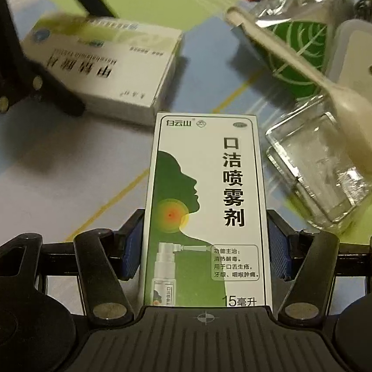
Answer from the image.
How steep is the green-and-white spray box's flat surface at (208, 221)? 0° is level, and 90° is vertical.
9 deg.

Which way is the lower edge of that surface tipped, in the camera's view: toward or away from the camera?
Toward.

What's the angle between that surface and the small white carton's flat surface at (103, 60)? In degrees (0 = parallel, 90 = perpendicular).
11 deg.

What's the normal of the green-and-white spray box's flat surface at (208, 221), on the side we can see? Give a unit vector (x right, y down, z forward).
x=-0.03, y=-0.46, z=-0.89

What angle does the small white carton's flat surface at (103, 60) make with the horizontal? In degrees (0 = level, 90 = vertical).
2 deg.

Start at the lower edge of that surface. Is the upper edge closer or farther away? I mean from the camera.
Farther away.

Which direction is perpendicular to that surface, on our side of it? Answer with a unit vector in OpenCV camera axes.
x=-0.02, y=-0.29, z=-0.96

